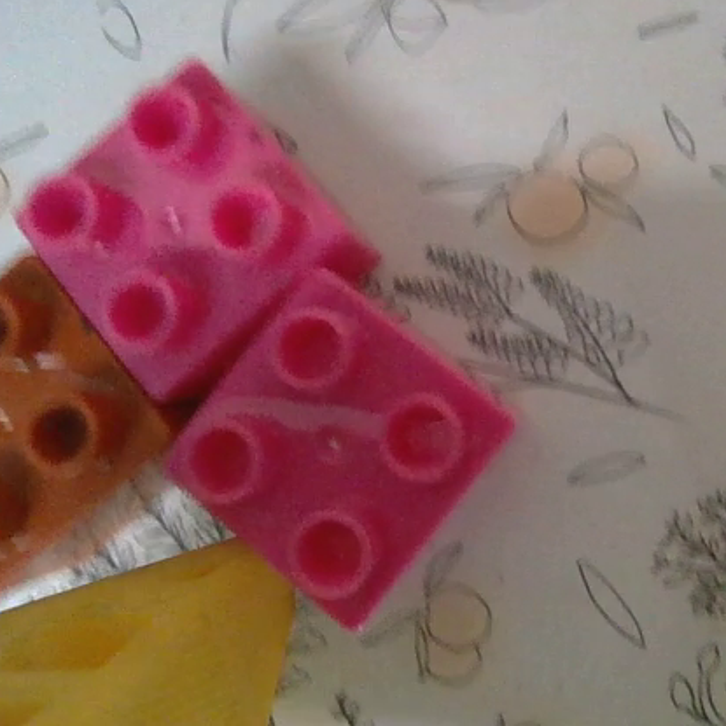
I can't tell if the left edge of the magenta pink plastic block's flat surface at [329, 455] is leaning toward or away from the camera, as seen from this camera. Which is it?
Away
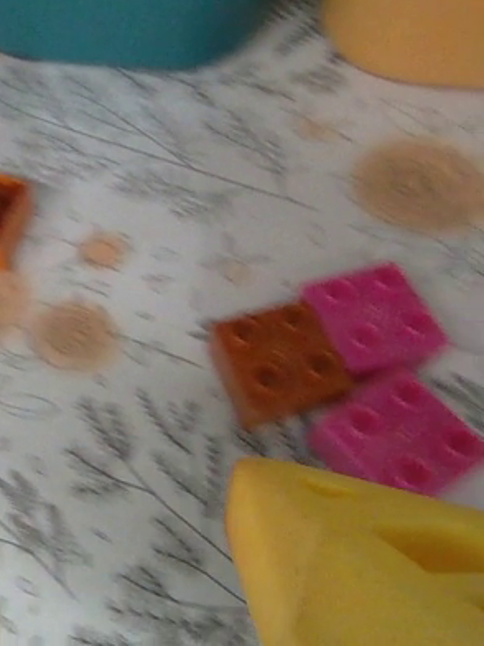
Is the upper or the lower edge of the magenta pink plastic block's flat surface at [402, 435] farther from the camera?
Upper
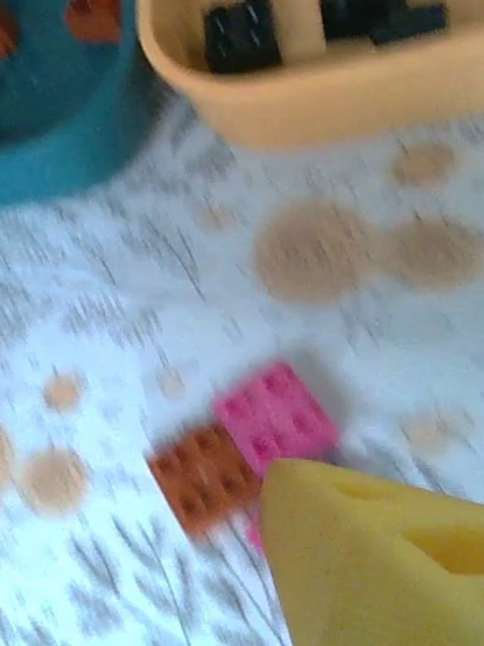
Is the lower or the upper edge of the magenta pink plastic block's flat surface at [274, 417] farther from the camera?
Upper
